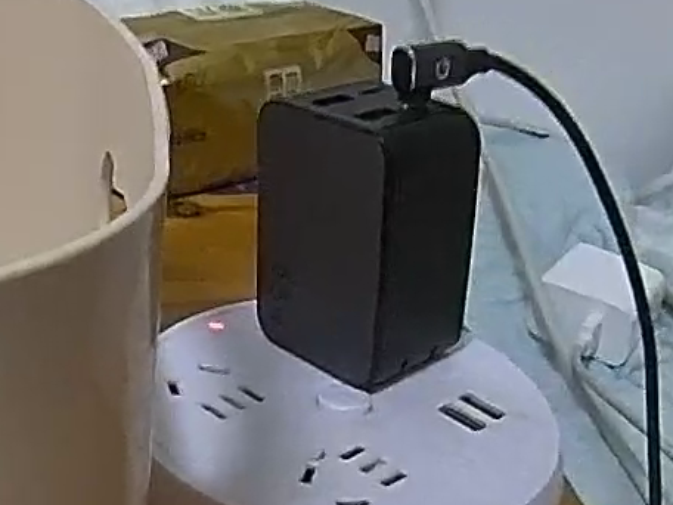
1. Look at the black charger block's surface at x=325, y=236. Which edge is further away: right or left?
Left.
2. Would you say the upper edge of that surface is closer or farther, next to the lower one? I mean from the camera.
Closer.
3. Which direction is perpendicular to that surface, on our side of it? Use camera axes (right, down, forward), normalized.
x=-0.64, y=0.26, z=-0.72
